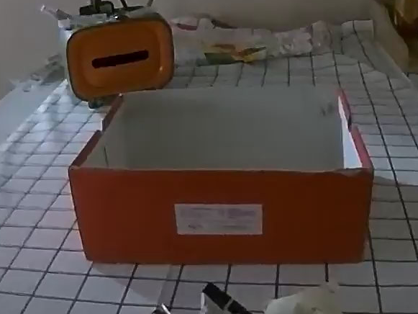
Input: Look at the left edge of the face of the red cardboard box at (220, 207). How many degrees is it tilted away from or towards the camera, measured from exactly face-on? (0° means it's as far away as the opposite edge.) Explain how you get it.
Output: Normal (right, down, forward): x=-0.10, y=0.52, z=-0.85
Result: 6° away from the camera
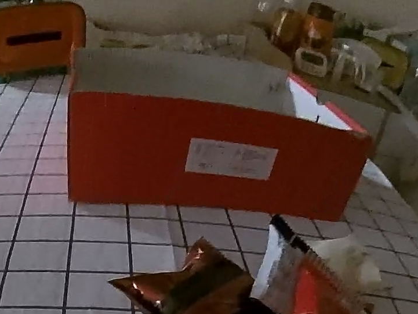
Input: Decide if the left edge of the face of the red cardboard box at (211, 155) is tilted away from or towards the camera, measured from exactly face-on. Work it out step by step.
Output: Normal (right, down, forward): x=0.20, y=0.51, z=-0.84
Result: towards the camera
